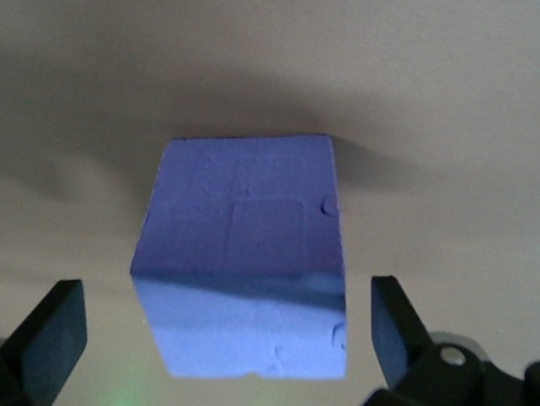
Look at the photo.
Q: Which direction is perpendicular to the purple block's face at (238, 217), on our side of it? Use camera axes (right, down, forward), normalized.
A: (-0.05, -0.70, -0.71)
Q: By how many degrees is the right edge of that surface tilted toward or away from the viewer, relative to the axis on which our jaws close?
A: Toward by 3°
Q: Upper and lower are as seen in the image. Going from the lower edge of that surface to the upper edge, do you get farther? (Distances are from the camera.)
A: Yes
